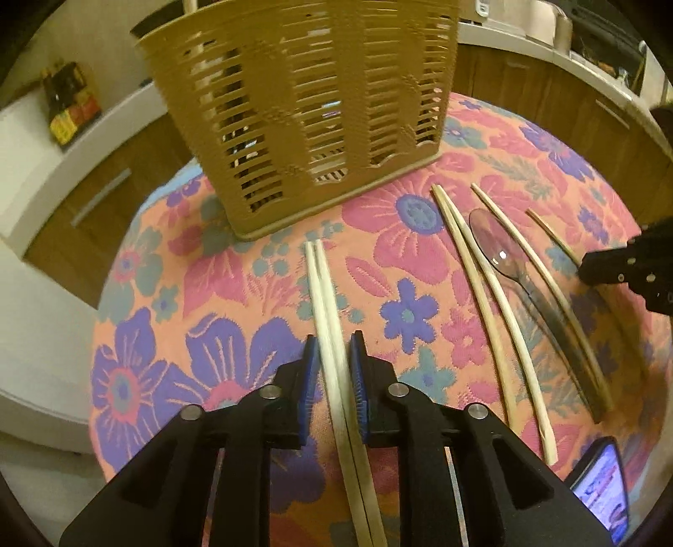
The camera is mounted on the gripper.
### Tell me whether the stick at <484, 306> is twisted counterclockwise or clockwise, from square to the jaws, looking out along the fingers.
counterclockwise

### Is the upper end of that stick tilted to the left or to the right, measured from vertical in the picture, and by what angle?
to the left by 18 degrees

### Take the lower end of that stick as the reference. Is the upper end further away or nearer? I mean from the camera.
further away

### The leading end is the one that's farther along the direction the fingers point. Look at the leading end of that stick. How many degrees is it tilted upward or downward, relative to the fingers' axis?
upward by 46 degrees

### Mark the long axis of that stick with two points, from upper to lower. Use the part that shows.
<432, 185> and <514, 434>

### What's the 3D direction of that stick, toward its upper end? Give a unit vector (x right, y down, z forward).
x=-0.13, y=-0.86, z=0.49

